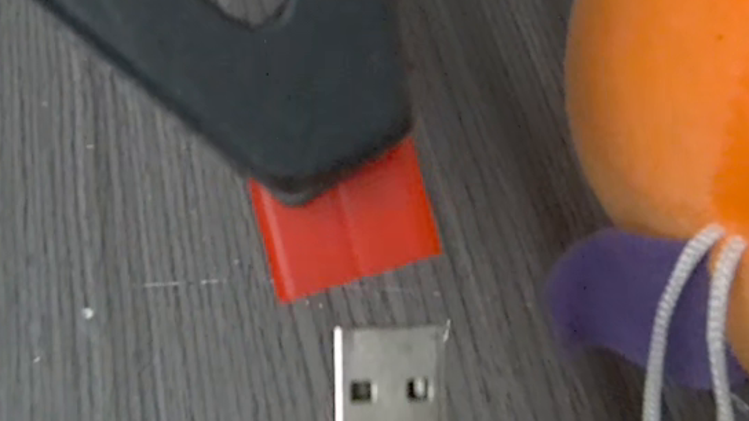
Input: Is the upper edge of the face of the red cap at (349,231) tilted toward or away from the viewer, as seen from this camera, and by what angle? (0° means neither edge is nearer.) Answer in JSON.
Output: {"direction": "toward", "degrees": 13}
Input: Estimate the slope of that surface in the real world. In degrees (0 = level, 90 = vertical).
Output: 41°.
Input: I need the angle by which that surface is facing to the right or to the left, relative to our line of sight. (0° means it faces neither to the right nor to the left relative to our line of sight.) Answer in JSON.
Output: {"direction": "right", "degrees": 4}
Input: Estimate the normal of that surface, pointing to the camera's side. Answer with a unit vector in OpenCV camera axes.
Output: x=0.10, y=0.20, z=-0.97
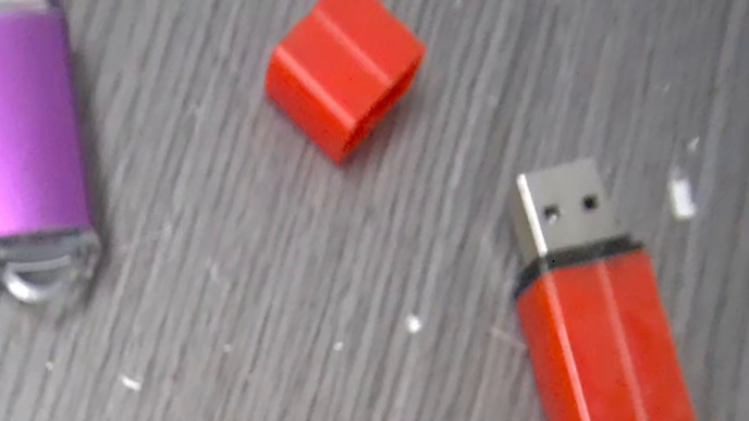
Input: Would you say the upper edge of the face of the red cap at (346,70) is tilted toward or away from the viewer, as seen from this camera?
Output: Away.
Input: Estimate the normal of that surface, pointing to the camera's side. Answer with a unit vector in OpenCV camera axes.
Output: x=0.19, y=-0.53, z=-0.83
